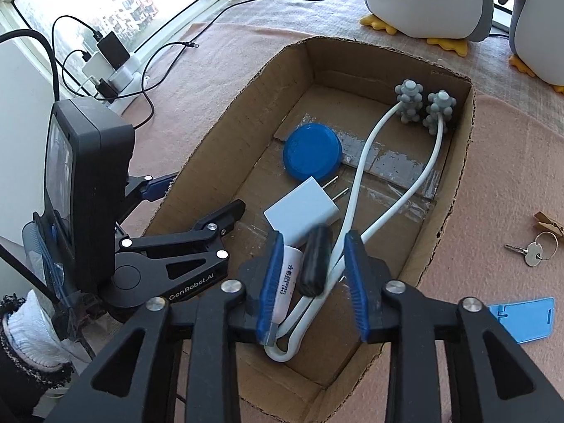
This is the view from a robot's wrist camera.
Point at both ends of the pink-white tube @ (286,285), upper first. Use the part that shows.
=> (296,247) and (277,323)
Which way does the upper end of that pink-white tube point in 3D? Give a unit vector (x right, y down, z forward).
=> x=0.26, y=-0.89, z=0.38
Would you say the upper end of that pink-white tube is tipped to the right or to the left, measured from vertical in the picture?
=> right
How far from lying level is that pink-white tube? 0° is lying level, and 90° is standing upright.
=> 8 degrees
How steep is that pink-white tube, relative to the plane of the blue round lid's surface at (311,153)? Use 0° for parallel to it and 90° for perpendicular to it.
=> 22 degrees
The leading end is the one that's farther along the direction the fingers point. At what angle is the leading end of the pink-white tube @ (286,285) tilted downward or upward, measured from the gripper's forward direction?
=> up by 42 degrees
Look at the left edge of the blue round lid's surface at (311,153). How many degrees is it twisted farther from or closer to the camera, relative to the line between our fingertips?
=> farther by 19 degrees
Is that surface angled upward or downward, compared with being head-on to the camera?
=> up
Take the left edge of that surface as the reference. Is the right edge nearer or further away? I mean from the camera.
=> nearer
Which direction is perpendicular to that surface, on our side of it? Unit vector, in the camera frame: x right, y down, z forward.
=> x=-0.44, y=-0.09, z=-0.89
